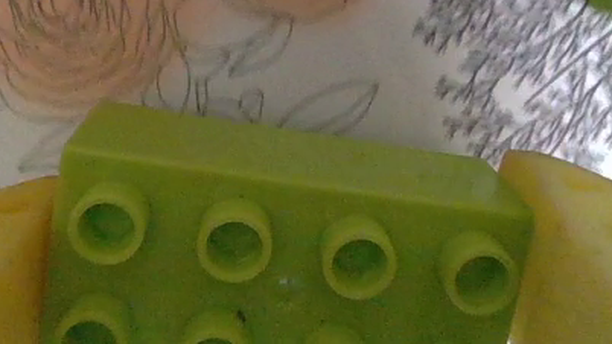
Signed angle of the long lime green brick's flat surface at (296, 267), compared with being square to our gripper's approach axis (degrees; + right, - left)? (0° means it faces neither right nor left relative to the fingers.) 0
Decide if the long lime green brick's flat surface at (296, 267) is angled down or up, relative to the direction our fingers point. Up
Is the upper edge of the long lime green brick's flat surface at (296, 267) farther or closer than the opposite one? Closer
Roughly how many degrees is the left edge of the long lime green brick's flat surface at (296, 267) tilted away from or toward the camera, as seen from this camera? Toward by 1 degree
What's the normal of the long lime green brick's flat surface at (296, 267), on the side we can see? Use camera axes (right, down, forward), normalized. (0.04, 0.41, -0.91)
